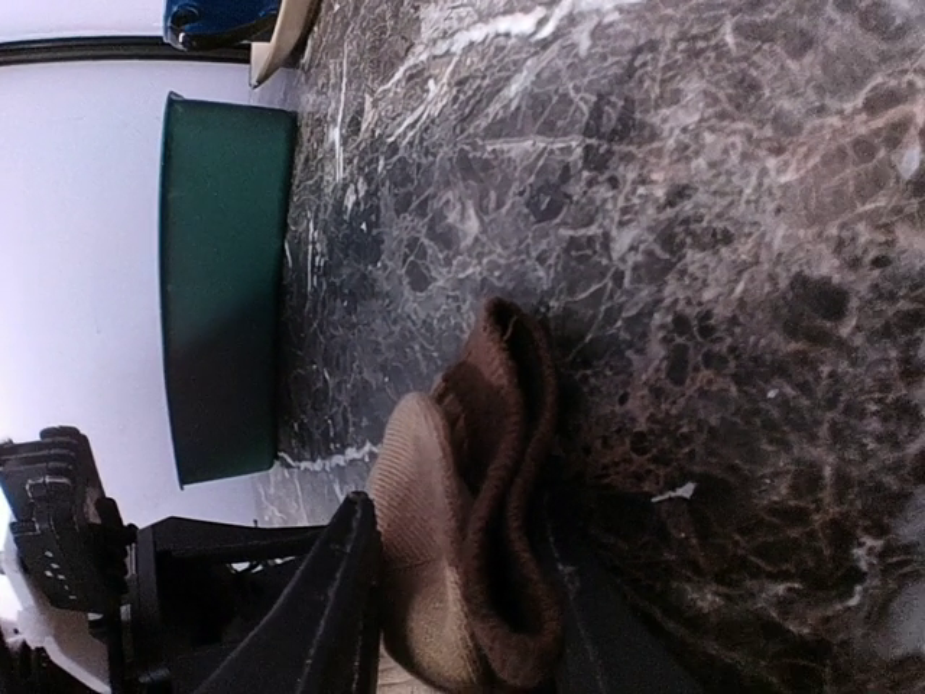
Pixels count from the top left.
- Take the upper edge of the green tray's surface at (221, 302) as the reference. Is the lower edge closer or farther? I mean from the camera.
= Farther
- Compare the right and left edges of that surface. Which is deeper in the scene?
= The right edge
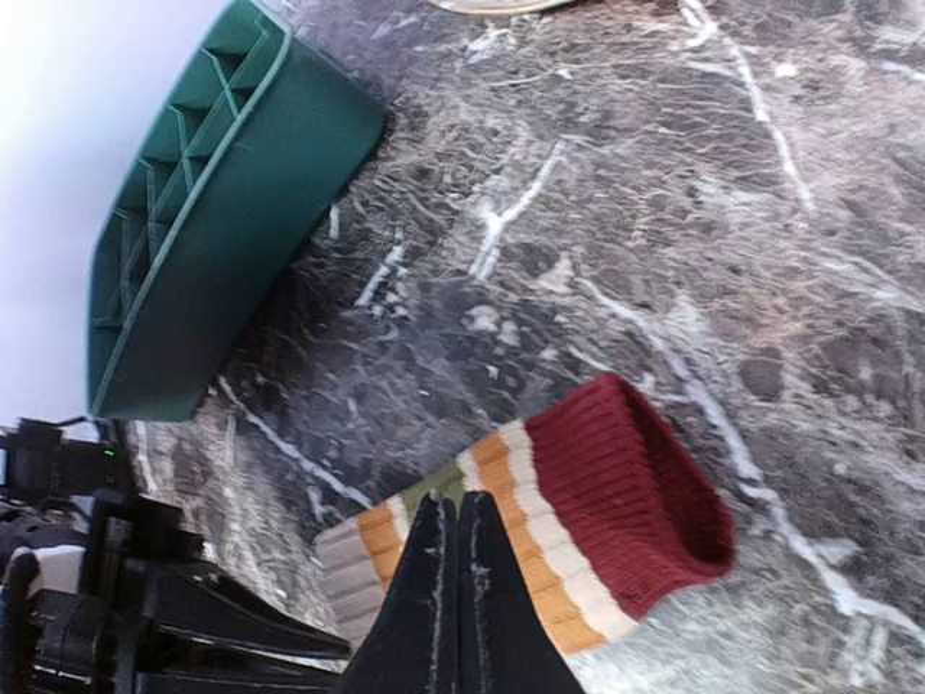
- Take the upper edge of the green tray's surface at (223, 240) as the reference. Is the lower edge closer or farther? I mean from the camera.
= Farther
